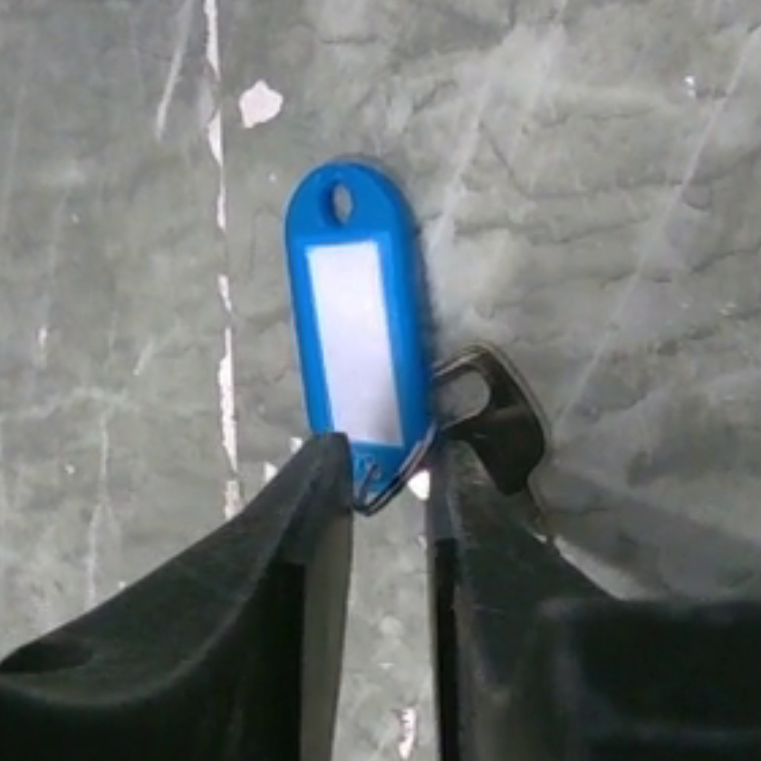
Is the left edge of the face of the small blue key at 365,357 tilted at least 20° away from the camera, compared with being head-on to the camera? Yes.
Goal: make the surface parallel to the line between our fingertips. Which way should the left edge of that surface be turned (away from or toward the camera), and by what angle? Turn it toward the camera by 31°.
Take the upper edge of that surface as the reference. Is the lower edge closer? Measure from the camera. No.
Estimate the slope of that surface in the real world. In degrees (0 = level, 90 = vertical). 2°.
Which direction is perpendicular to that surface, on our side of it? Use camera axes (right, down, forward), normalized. (-0.56, 0.26, -0.79)
